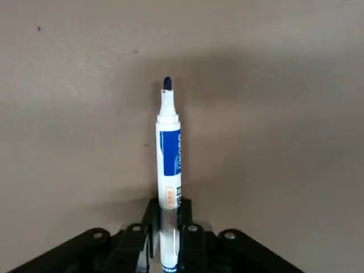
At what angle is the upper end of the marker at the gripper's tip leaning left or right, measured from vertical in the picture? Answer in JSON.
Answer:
{"direction": "left", "degrees": 1}
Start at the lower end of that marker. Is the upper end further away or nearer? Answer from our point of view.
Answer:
nearer
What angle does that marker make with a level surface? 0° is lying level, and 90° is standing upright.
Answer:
1 degree
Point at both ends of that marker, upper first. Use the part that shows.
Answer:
(167, 77) and (169, 272)
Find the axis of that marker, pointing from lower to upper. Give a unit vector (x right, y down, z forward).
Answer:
[0.00, -0.97, -0.23]
